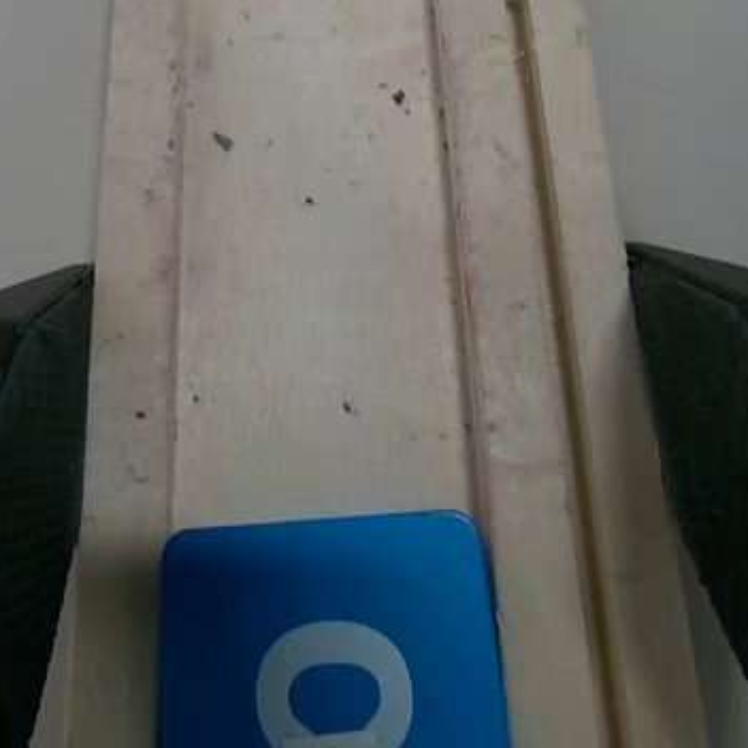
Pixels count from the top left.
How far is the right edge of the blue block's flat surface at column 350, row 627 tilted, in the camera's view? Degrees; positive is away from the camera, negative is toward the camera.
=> 5
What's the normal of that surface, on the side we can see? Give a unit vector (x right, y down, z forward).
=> x=0.11, y=-0.20, z=-0.97
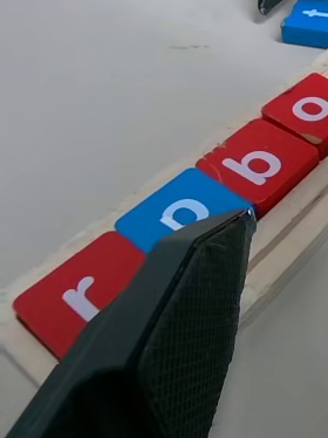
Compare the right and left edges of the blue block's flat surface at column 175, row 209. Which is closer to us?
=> Right.
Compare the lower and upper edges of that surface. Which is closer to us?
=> Lower.
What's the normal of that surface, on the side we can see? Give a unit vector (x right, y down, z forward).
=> x=-0.30, y=-0.64, z=-0.71
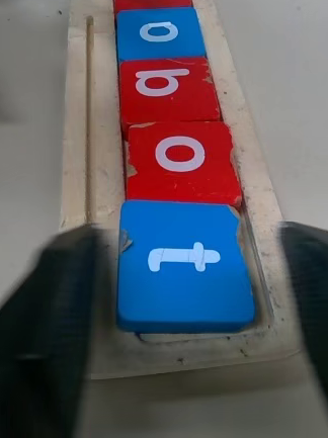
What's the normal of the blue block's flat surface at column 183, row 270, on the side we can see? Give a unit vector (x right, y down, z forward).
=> x=-0.01, y=-0.53, z=-0.85
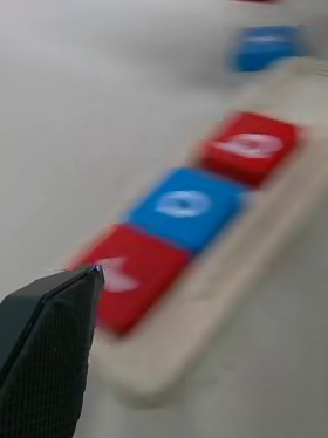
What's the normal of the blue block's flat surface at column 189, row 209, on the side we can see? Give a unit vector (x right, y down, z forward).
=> x=-0.19, y=-0.71, z=-0.68
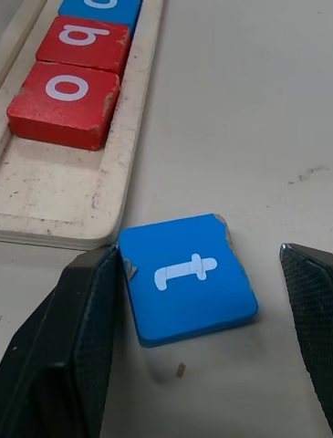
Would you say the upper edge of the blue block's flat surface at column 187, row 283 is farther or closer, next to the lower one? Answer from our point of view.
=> Farther.
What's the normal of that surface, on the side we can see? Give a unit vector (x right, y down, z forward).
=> x=0.07, y=-0.52, z=-0.85
